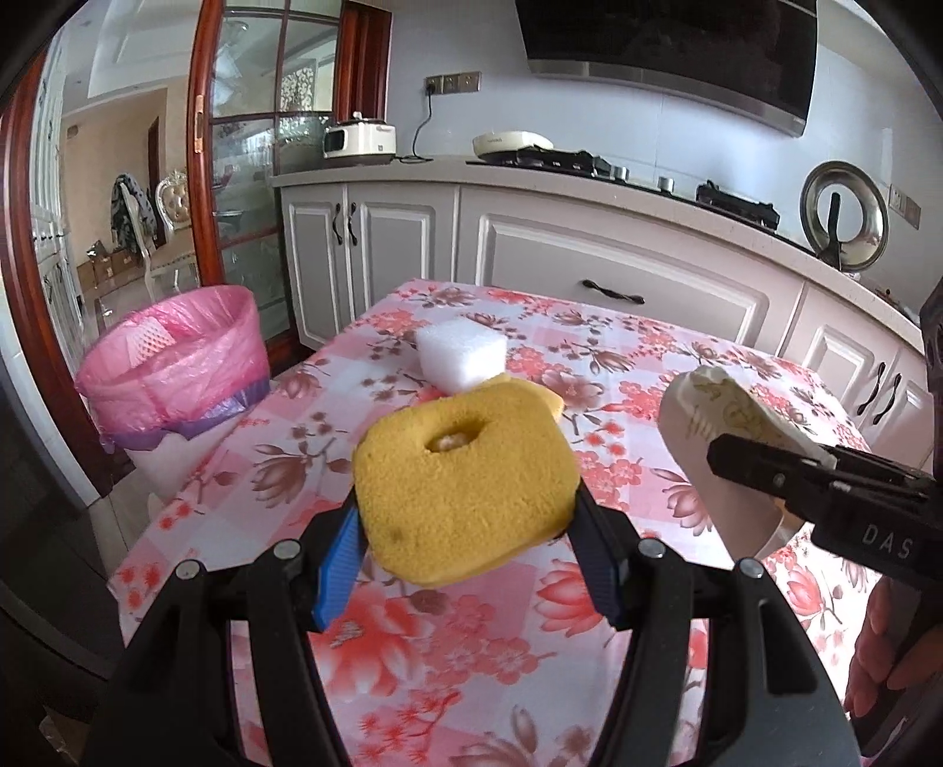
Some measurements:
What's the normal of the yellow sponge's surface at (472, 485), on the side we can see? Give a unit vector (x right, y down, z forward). (0.12, -0.59, -0.80)
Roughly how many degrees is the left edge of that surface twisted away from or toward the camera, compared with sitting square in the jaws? toward the camera by 6°
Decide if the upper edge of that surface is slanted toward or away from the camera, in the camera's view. away from the camera
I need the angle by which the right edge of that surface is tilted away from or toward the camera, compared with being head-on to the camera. away from the camera by 8°
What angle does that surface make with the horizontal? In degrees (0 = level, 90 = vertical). 19°
